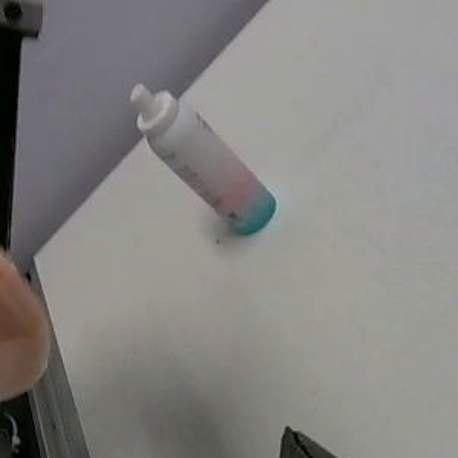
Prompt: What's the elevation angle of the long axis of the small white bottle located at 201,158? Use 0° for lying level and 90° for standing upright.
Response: 84 degrees

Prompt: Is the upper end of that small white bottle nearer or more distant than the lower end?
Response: nearer

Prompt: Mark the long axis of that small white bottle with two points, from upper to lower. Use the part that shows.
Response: 133,89 and 266,223

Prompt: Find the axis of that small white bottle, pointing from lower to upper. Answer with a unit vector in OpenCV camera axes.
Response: (-0.63, -0.58, -0.52)

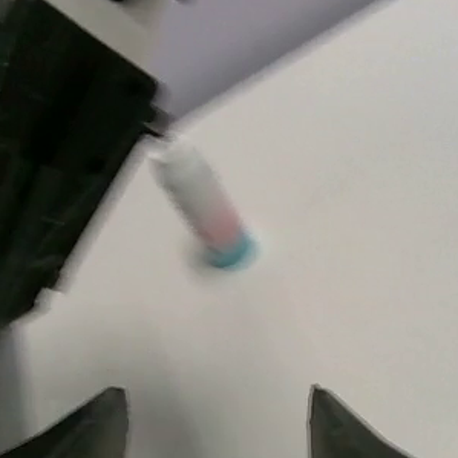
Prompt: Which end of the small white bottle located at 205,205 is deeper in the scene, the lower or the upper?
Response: lower

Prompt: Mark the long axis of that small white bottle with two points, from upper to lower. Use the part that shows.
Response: 167,143 and 241,264

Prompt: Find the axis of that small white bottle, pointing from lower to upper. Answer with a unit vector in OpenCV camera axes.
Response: (-0.42, -0.69, -0.59)

